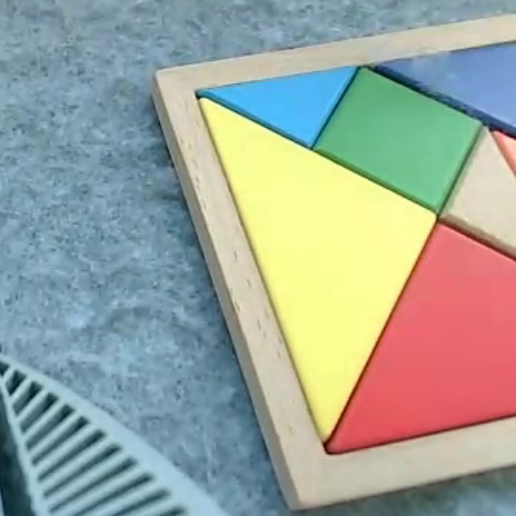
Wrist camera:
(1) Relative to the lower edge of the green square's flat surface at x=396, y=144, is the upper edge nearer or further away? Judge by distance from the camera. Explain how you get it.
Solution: Normal (right, down, forward): x=0.29, y=-0.43, z=-0.86
Result: further away
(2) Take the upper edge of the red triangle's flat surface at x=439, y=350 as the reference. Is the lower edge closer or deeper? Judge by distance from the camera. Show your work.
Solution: Normal (right, down, forward): x=0.30, y=-0.40, z=-0.87
Result: closer
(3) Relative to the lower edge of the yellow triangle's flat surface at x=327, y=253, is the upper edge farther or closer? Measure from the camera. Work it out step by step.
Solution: Normal (right, down, forward): x=0.27, y=-0.41, z=-0.87
Result: farther
